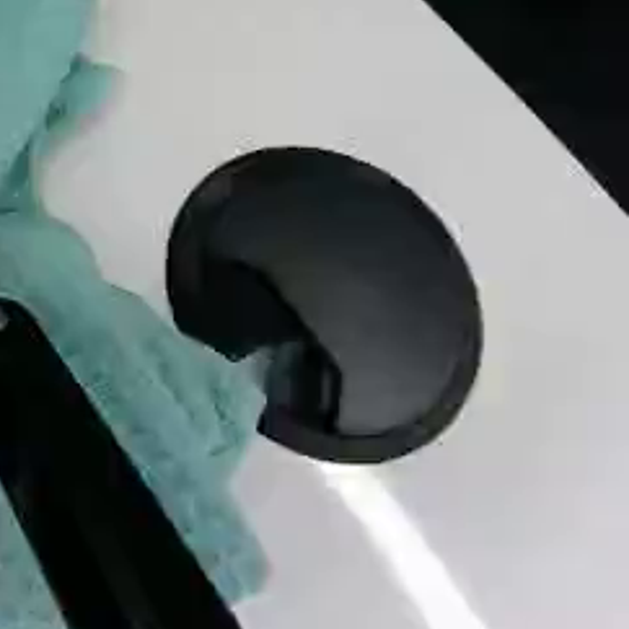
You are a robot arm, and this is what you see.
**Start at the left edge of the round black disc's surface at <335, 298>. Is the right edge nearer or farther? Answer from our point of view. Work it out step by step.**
Normal (right, down, forward): [0.51, 0.01, -0.86]
Result: farther

